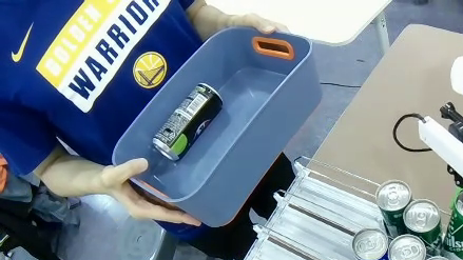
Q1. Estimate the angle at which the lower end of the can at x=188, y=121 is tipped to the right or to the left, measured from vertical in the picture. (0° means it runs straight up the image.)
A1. 38° left

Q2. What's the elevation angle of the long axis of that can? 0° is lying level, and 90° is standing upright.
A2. 2°

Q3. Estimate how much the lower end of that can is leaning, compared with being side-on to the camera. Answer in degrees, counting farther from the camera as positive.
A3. -11

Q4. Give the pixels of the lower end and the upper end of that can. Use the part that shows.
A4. x=163, y=155 and x=215, y=89

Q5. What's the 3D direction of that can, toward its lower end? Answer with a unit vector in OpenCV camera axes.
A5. [-0.60, 0.77, -0.24]

